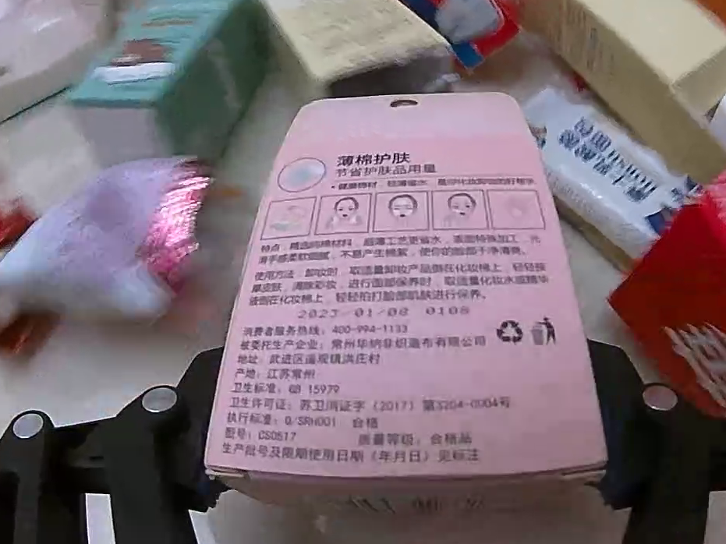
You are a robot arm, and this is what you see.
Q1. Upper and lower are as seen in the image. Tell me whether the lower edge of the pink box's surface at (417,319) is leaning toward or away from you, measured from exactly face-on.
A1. Toward me.

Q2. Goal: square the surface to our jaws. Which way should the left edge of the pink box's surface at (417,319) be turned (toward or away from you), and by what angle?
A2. Turn it 3° toward me.

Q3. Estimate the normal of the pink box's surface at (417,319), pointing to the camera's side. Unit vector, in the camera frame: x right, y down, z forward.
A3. x=-0.12, y=-0.56, z=-0.82

